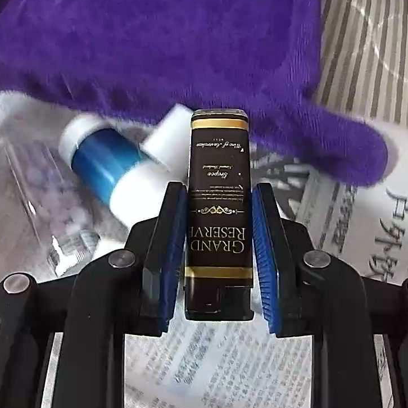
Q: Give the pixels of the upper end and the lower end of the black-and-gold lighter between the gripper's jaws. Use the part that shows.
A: (218,109) and (221,321)
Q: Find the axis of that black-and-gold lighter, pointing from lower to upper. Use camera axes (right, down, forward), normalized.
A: x=0.00, y=-0.96, z=0.29
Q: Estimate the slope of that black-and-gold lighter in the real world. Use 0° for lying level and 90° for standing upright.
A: 2°
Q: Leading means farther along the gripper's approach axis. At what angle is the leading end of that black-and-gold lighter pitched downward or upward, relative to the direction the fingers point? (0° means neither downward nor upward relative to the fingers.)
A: up by 42°
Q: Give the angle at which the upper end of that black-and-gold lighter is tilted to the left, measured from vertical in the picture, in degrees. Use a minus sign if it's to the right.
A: 1
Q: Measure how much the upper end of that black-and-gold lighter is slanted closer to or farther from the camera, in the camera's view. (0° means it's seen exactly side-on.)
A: farther by 16°
